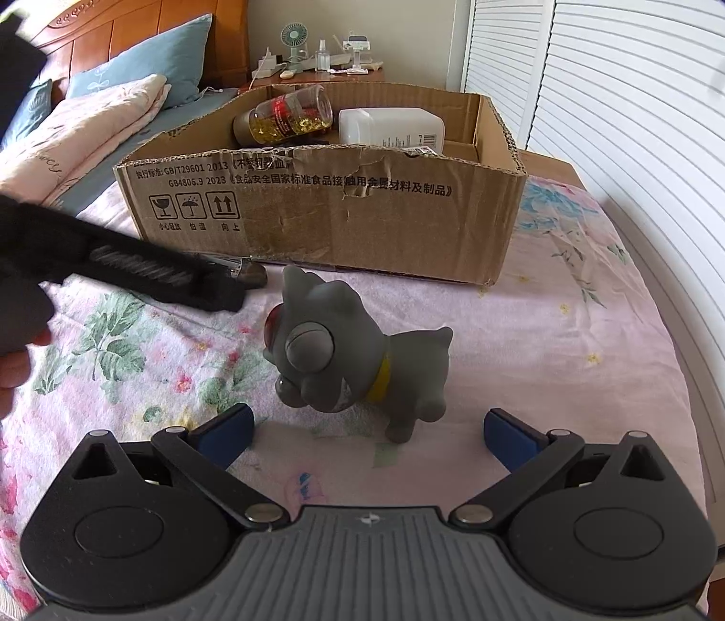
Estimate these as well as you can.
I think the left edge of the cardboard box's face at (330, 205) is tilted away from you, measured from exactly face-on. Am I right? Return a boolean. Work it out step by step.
Normal (right, down, forward): [-0.19, 0.70, -0.69]
Result: true
